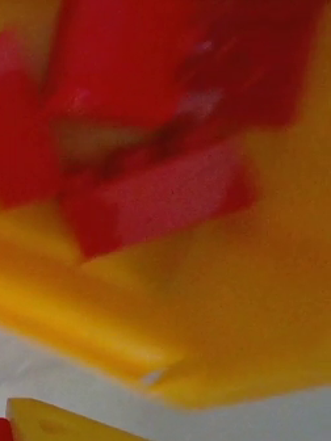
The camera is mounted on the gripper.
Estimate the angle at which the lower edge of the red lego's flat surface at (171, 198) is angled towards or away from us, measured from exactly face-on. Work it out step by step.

Normal (right, down, forward): (0.26, 0.23, -0.94)
Result: Away from us by 11 deg.

